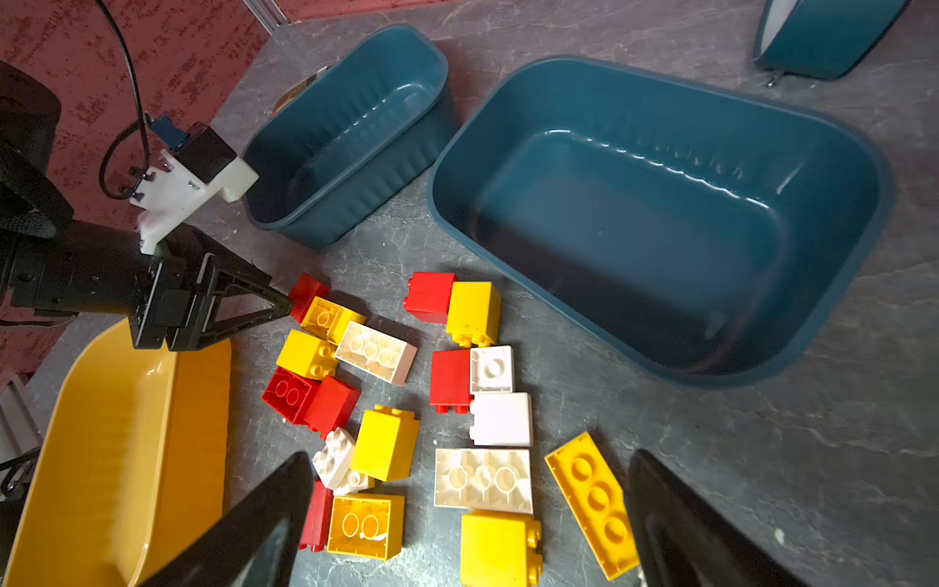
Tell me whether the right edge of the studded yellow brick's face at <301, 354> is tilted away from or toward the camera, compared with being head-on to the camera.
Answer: Toward the camera
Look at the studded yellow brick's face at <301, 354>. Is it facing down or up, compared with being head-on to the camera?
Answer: Up
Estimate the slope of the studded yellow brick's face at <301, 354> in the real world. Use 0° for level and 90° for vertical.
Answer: 0 deg
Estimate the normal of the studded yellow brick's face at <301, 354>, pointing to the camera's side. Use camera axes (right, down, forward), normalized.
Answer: (-0.33, -0.36, -0.87)
